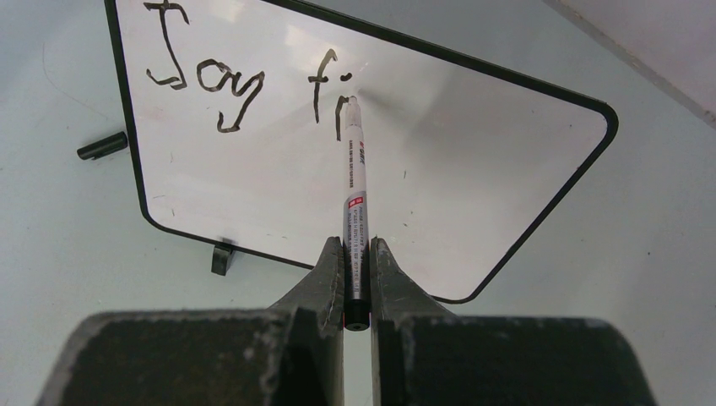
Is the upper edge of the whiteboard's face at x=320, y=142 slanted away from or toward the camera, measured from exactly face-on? Toward
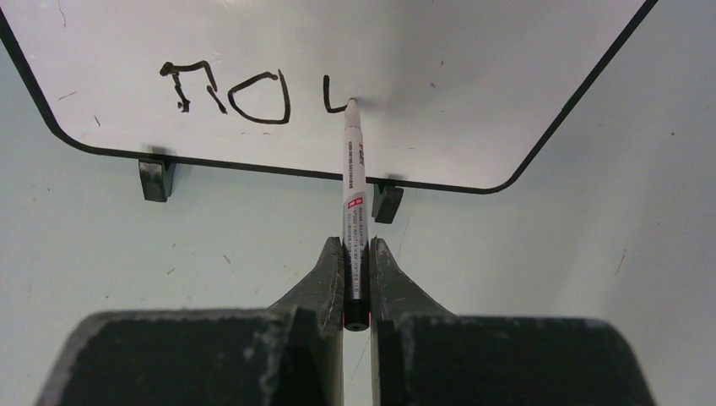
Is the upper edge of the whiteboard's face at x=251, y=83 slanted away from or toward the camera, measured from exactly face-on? Toward
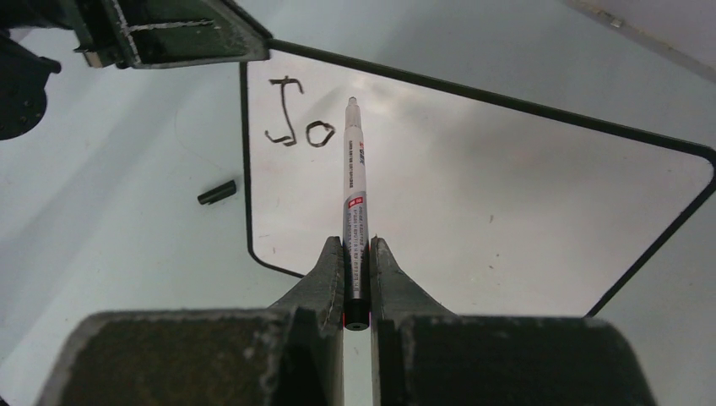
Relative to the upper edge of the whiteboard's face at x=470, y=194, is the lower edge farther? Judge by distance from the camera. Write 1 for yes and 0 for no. 1
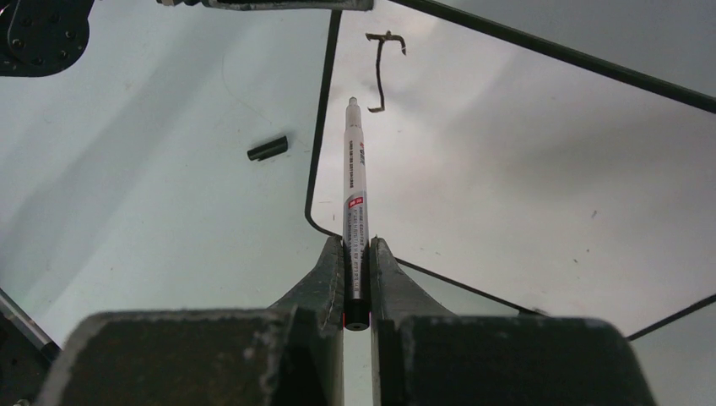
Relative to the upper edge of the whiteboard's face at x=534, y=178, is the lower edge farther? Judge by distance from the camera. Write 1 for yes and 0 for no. 1
